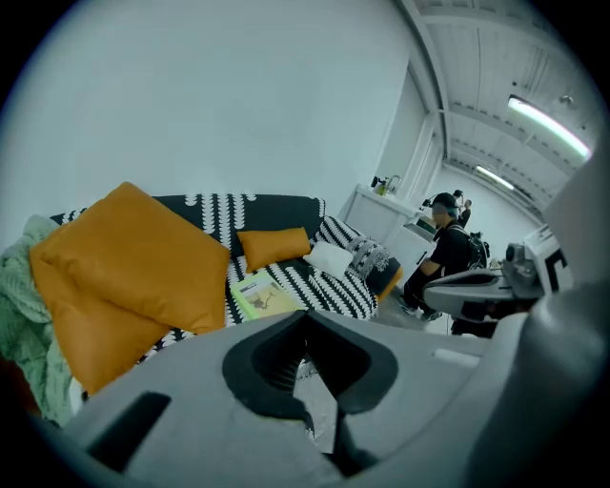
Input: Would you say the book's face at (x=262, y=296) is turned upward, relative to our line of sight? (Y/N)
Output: Y
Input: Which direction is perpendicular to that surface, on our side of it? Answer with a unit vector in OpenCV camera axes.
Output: (0.23, -0.81, -0.54)
